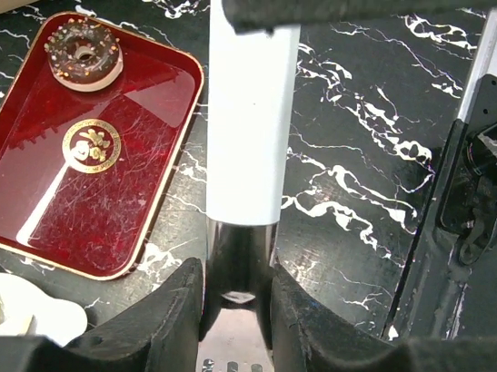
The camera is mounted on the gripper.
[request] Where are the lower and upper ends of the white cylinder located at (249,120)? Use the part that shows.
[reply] (242,225) and (257,2)
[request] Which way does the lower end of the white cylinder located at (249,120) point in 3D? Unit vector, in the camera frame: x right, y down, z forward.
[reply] x=-0.07, y=0.95, z=0.29
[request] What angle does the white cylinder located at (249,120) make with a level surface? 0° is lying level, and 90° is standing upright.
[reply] 33 degrees.
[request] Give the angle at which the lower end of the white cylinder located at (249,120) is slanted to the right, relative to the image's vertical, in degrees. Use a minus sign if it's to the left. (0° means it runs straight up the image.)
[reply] -4
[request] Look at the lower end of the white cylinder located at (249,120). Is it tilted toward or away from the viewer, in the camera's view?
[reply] Away.
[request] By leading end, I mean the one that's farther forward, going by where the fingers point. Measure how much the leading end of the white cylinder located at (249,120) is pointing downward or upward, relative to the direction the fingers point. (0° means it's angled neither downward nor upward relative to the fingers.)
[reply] Up by 62 degrees.
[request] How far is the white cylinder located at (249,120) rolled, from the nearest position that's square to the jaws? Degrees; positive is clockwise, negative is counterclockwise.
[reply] 4
